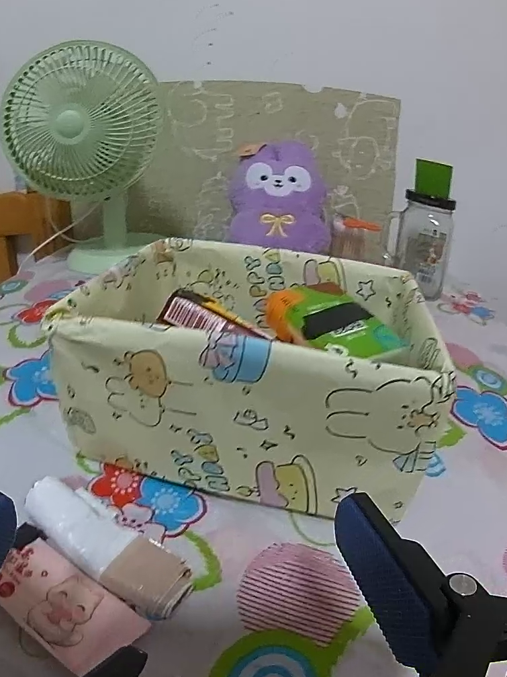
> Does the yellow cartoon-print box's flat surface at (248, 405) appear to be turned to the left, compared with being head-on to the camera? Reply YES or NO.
YES
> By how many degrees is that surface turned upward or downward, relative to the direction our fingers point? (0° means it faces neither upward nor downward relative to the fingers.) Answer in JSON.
{"direction": "down", "degrees": 20}
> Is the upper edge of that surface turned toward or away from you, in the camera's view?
toward
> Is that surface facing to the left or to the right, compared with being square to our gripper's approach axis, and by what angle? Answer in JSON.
{"direction": "left", "degrees": 20}
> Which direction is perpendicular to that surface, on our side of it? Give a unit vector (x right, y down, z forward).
[-0.17, 0.45, -0.88]
